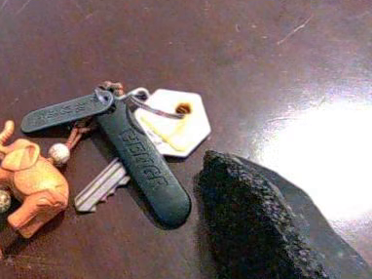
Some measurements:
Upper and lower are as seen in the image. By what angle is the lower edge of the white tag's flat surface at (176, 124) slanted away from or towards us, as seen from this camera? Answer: 31° towards
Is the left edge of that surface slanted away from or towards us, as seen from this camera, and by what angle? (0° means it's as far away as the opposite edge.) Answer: 1° towards
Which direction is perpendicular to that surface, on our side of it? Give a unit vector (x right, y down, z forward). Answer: (0.03, -0.49, -0.87)
